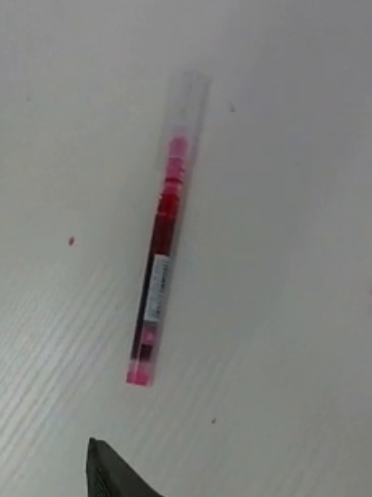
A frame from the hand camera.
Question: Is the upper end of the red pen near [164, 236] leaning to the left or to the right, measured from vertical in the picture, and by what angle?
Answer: 10 deg right

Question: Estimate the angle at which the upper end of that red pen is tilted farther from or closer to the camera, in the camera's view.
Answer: 16 deg farther

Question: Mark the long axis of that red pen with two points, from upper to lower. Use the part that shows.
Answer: [194, 71] and [137, 385]

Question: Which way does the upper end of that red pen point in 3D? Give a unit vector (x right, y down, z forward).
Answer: (0.15, -0.96, 0.24)

